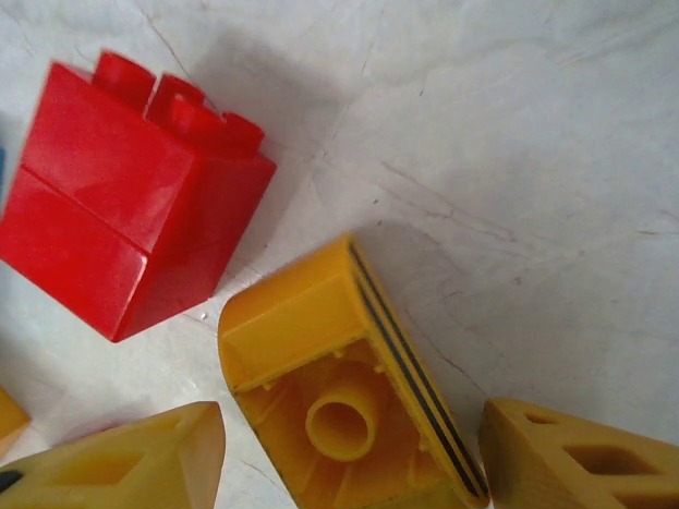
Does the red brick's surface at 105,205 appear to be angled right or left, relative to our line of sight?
Left
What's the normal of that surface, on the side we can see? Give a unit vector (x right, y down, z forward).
x=-0.24, y=0.15, z=-0.96
